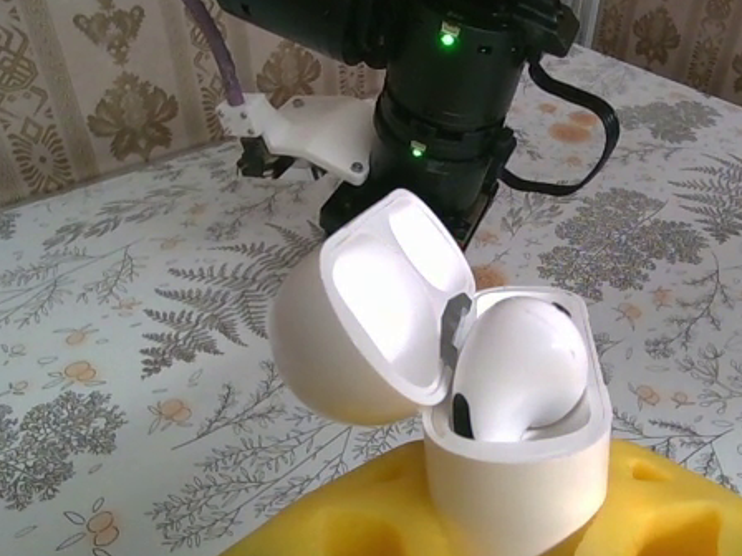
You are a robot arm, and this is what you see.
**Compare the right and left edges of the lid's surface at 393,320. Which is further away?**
the right edge

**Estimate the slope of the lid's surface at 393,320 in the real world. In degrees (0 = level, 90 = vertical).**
50°

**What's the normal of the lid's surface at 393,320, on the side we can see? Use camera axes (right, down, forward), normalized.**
(0.75, -0.48, -0.46)

